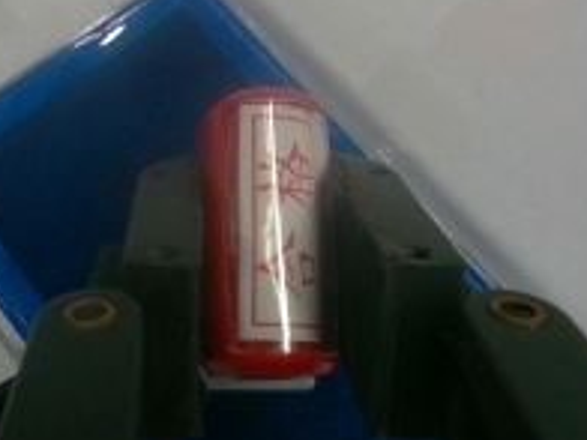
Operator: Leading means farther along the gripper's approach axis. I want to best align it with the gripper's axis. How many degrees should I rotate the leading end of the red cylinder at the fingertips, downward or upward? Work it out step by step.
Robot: Ends: upper (260, 90); lower (270, 378)
Axis, lower to upper (right, down, forward): (-0.04, -0.96, 0.27)
Fingers: (-0.13, -0.38, 0.92)
Result: turn it 52 deg down
